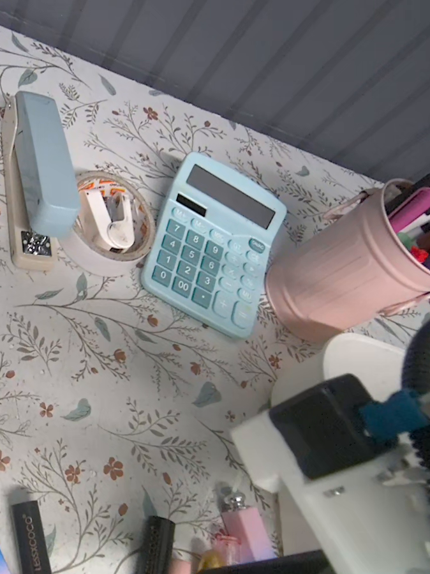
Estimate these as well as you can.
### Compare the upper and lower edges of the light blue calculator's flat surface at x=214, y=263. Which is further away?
The upper edge

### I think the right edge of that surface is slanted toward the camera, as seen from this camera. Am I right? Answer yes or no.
No

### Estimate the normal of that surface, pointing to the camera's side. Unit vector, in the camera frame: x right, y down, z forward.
x=0.62, y=-0.38, z=-0.68

